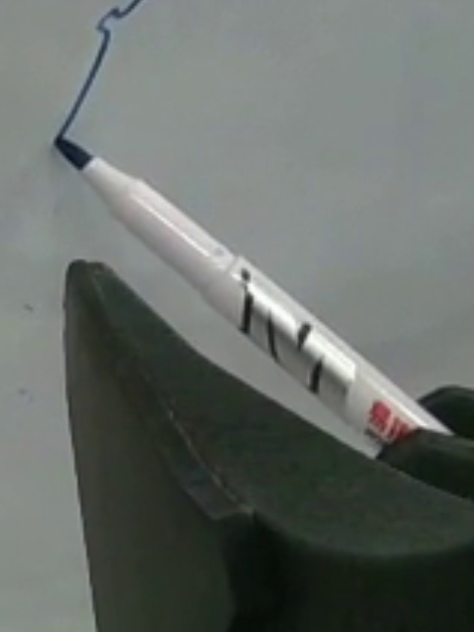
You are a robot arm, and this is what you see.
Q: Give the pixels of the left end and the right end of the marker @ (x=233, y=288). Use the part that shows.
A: (x=57, y=138) and (x=426, y=451)
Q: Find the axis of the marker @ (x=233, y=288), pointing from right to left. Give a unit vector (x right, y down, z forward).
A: [-0.76, -0.65, -0.06]
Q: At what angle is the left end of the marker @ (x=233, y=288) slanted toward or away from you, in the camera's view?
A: Toward by 2°
